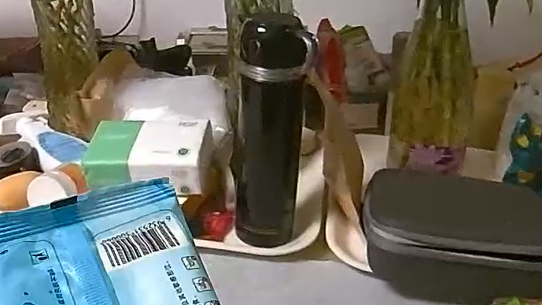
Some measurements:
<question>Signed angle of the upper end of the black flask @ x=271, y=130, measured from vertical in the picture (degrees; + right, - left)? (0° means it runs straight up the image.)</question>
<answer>4</answer>
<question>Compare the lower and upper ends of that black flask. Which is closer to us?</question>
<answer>upper</answer>
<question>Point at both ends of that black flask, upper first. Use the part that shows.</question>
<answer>x=278, y=13 and x=260, y=246</answer>
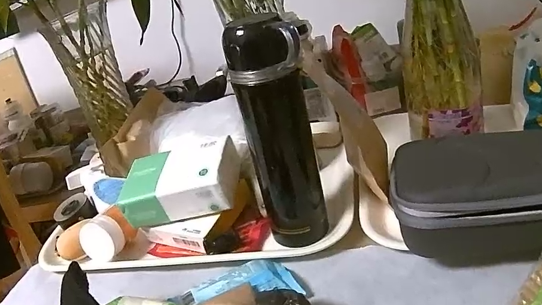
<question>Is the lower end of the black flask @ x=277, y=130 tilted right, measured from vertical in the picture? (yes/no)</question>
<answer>yes</answer>
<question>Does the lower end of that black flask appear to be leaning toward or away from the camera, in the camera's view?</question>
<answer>away</answer>
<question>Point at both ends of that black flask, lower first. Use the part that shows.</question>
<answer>x=301, y=246 and x=252, y=16</answer>
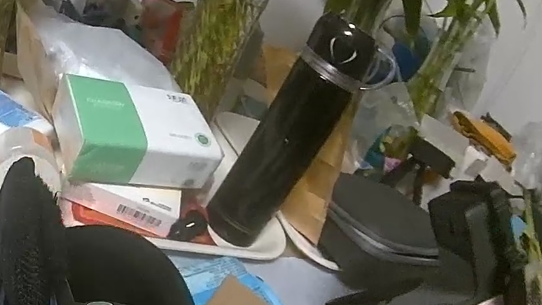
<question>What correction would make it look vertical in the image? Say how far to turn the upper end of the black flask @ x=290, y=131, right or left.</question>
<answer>turn it left by 32 degrees</answer>
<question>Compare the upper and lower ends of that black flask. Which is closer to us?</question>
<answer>upper</answer>
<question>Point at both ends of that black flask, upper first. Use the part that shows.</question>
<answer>x=351, y=22 and x=219, y=236</answer>
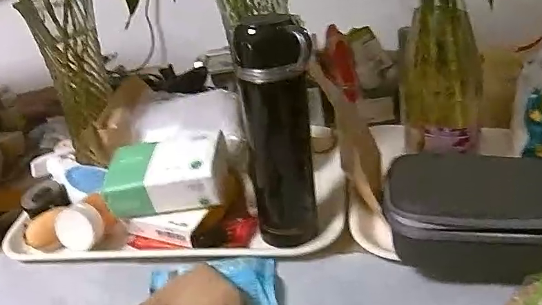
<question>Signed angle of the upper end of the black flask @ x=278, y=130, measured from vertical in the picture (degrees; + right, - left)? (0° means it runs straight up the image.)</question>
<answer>-7</answer>
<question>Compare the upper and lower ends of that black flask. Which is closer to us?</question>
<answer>upper</answer>
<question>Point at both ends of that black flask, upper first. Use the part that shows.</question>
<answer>x=263, y=14 and x=290, y=247</answer>
